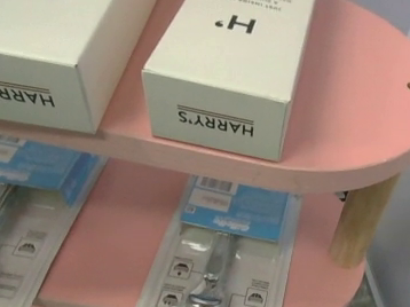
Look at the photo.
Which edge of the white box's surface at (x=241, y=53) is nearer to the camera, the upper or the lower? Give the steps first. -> Normal (right, down, forward): x=-0.01, y=-0.73, z=-0.68
Result: Lower
